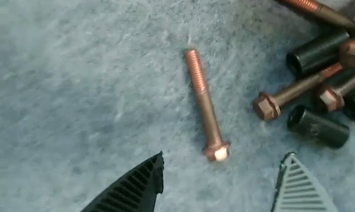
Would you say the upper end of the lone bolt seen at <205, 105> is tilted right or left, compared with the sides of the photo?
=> Left
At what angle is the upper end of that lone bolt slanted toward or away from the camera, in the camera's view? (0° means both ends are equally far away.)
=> Away by 3°
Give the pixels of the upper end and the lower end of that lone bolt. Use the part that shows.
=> <190, 48> and <219, 160>
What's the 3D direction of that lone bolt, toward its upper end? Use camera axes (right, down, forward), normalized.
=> x=-0.25, y=-0.96, z=0.08
